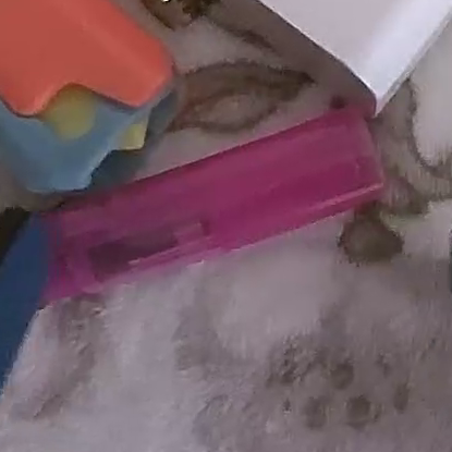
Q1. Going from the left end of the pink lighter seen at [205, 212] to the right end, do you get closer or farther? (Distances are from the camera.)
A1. closer

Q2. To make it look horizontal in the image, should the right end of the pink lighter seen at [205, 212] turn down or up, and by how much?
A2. turn it 18 degrees down

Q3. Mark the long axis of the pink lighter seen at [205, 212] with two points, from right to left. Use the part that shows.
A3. [378, 151] and [31, 265]

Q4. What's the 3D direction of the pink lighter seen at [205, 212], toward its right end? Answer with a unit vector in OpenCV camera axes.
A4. [0.94, -0.32, -0.13]

